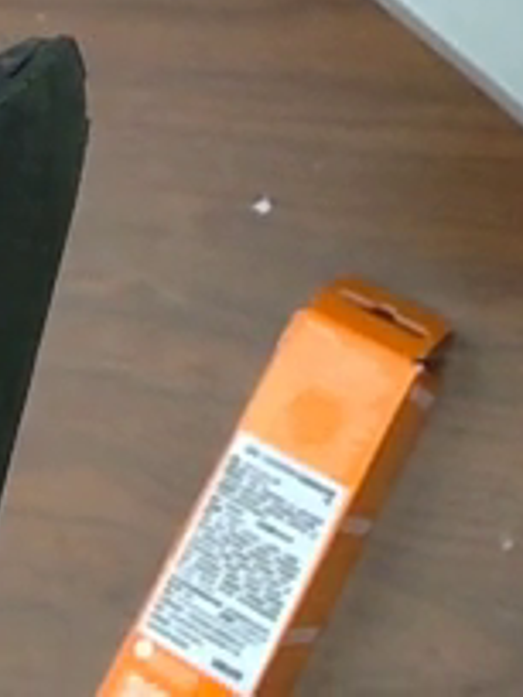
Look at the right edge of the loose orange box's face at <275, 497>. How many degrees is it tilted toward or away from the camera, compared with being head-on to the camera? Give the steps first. Normal (right, down, forward): x=-0.23, y=-0.12, z=-0.97
Result: Toward by 12 degrees
